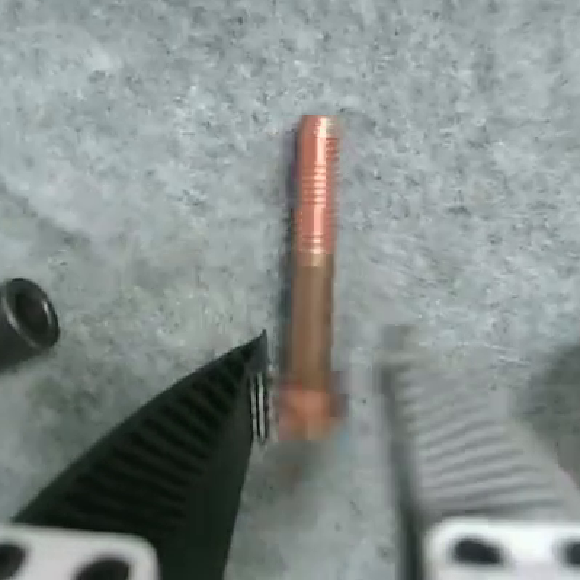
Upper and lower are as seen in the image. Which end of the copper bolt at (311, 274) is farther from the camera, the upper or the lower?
lower
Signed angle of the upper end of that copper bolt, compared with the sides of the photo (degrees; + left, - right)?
-3
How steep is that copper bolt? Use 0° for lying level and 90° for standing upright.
9 degrees
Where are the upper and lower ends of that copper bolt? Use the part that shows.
(319, 115) and (304, 440)
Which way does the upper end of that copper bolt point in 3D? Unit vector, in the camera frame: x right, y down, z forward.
[0.03, -0.93, -0.36]
